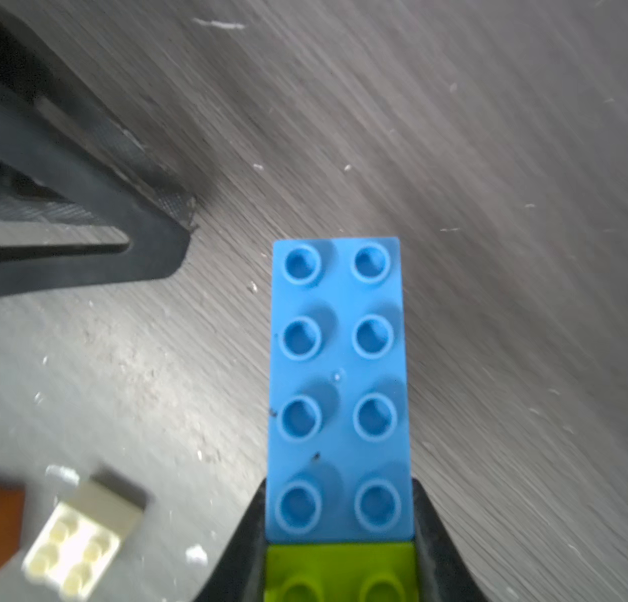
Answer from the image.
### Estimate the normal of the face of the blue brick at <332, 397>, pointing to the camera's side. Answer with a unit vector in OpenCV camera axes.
(-0.16, -0.24, -0.96)

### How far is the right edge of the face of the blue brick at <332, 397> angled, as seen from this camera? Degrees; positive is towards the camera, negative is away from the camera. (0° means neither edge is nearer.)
6

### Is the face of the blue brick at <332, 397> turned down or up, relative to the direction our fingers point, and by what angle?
up by 40 deg

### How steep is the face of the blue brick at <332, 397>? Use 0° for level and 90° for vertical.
19 deg

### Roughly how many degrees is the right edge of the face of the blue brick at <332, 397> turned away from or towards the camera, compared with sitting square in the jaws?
towards by 2 deg

